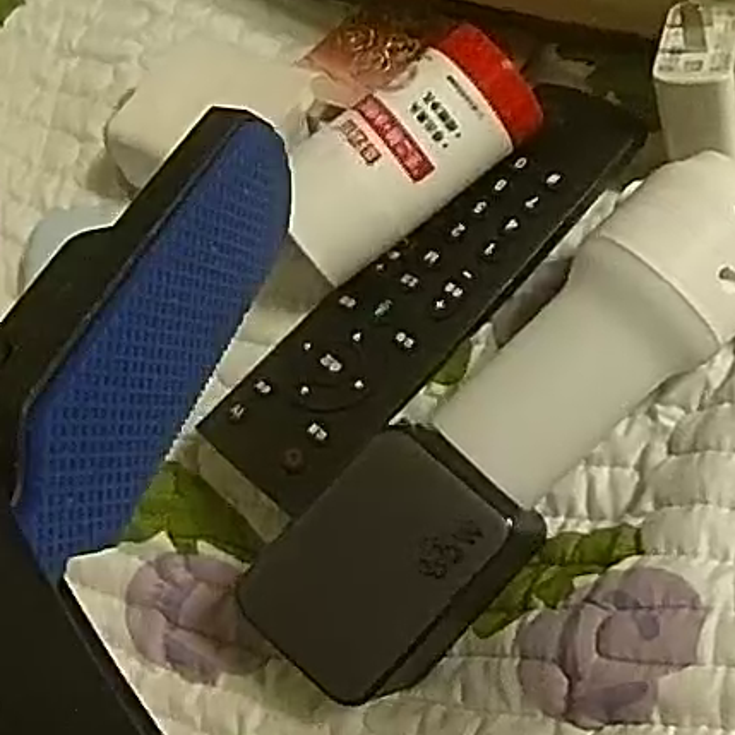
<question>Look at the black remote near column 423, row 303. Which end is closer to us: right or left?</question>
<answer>The left end.</answer>
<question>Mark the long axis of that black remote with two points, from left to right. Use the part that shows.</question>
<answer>column 219, row 490 and column 625, row 107</answer>
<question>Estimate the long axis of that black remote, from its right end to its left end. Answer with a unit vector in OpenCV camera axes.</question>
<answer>[-0.71, 0.69, -0.12]</answer>
